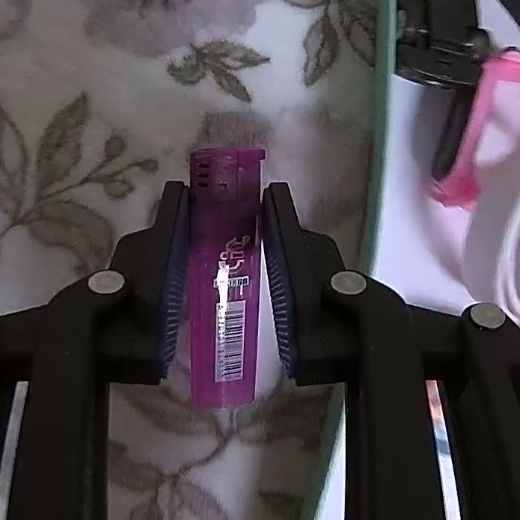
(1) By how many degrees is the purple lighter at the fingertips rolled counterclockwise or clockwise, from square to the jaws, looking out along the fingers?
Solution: 0°
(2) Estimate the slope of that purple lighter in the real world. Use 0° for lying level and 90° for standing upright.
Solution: 15°
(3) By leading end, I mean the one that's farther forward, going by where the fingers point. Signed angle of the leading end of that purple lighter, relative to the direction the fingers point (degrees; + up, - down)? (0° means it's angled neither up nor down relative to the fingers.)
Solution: 70
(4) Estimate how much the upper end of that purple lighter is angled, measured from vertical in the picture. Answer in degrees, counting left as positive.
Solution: 0
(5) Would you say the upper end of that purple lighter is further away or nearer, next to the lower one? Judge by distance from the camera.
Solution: nearer
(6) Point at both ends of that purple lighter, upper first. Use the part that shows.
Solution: <224, 148> and <224, 408>
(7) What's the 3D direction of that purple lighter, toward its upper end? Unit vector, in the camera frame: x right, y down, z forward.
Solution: (0.01, -0.95, -0.31)
